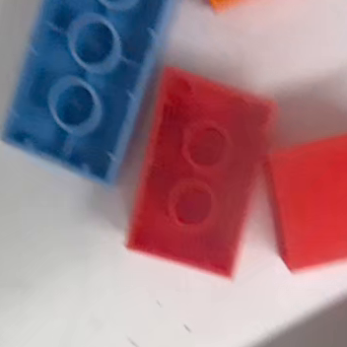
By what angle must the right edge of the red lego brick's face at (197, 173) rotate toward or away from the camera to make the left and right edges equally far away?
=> turn it away from the camera by 4°
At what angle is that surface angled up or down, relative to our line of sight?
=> 0°
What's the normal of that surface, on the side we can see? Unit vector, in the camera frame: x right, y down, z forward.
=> x=-0.10, y=0.00, z=-0.99
